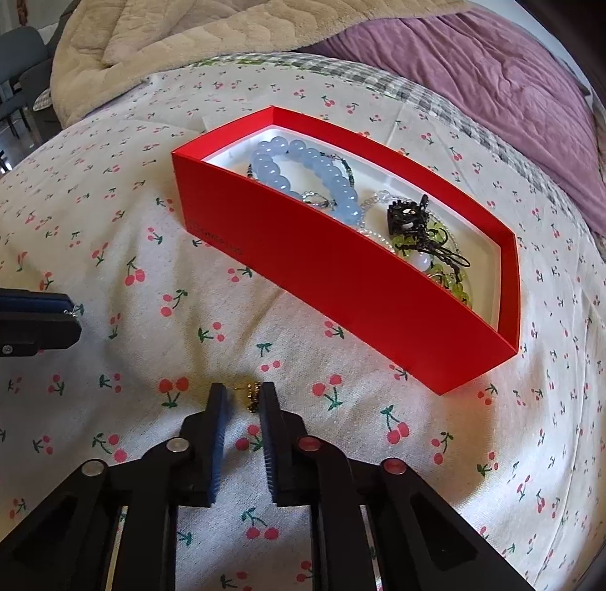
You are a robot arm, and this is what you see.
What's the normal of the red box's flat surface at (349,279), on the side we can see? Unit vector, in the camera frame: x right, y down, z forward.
(-0.52, 0.64, -0.57)
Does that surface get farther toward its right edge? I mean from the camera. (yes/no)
no
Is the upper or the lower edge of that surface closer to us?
upper
